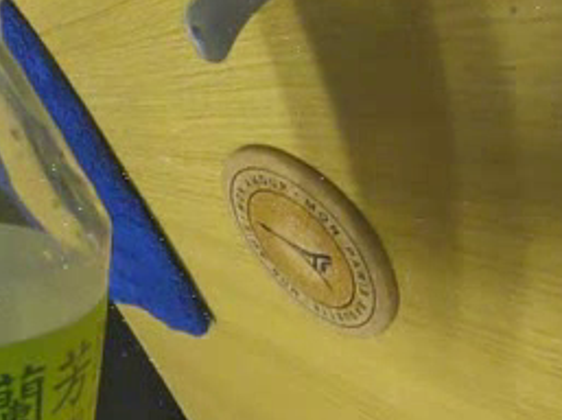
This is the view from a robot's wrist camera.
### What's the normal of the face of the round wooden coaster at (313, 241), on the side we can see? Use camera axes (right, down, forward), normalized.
(-0.68, 0.59, -0.44)

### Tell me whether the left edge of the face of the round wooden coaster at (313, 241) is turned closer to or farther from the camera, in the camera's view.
Farther from the camera

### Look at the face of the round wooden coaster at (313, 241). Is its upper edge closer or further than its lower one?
Closer

